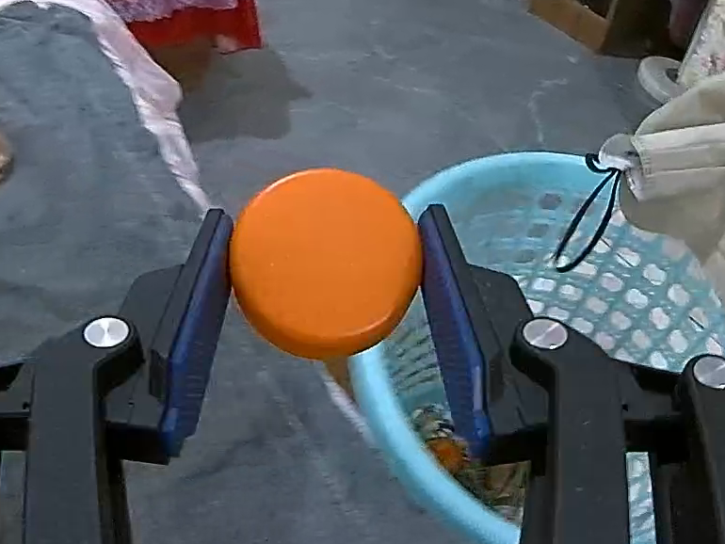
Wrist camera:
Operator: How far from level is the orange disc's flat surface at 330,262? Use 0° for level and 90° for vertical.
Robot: 18°.
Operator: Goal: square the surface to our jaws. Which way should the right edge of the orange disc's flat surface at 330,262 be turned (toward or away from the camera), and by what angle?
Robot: Turn it toward the camera by 2°.
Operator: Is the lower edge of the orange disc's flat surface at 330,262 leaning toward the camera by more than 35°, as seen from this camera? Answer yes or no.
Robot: No.
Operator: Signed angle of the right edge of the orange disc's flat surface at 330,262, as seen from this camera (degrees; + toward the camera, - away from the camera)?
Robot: -4
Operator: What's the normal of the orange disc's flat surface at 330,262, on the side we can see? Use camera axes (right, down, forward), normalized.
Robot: (0.12, -0.29, -0.95)
